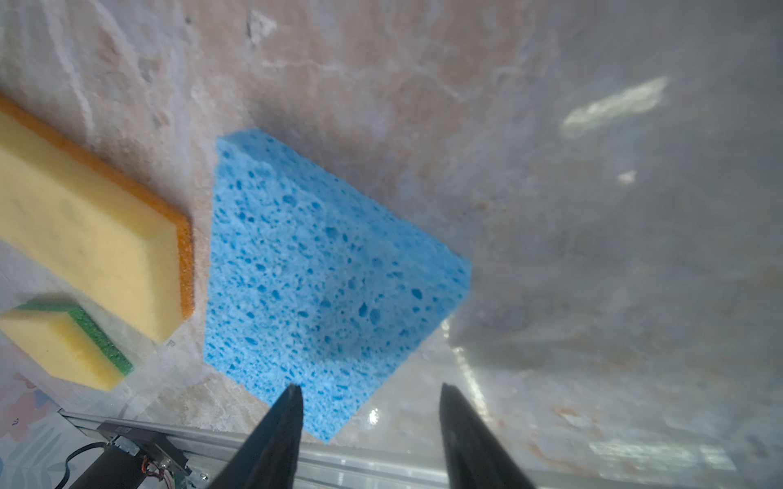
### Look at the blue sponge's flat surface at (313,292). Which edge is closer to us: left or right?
The right edge.

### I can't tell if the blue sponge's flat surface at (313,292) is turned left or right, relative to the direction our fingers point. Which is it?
Left.

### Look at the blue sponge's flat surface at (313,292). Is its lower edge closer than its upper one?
No.

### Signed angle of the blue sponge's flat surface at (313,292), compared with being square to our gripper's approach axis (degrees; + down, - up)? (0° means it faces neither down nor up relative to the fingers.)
5

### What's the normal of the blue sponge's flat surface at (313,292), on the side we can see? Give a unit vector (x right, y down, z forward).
(-0.27, 0.49, -0.83)

